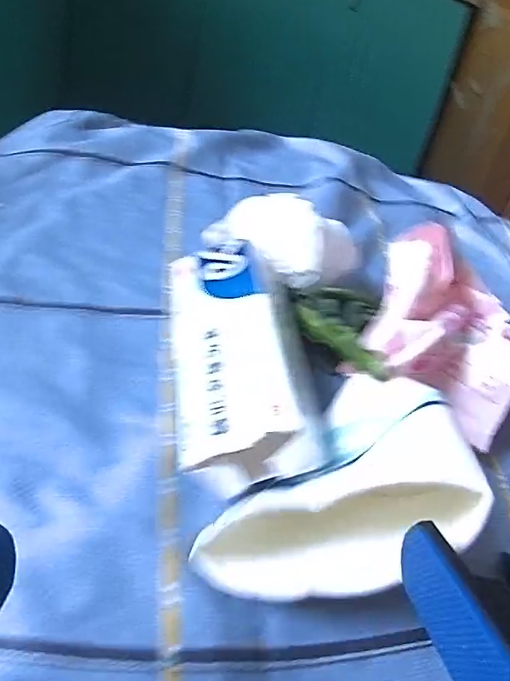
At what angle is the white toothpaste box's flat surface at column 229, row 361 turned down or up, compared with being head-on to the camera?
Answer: up by 46°
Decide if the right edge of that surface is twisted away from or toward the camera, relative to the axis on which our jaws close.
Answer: toward the camera
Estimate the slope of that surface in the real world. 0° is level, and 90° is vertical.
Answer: 26°
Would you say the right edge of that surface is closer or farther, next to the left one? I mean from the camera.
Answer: closer
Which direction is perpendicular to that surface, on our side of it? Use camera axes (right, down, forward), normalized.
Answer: (-0.23, -0.72, -0.66)
